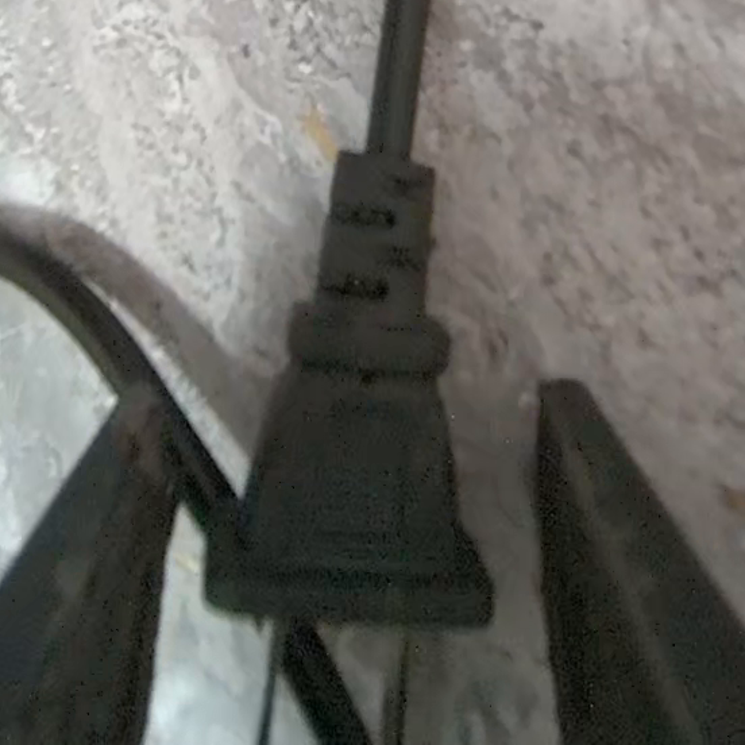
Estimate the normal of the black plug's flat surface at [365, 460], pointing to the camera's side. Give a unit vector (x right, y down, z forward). x=0.06, y=-0.07, z=-1.00
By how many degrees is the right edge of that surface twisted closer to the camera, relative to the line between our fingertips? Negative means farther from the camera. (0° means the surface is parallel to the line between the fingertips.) -3
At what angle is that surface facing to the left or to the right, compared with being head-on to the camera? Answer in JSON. {"direction": "right", "degrees": 3}
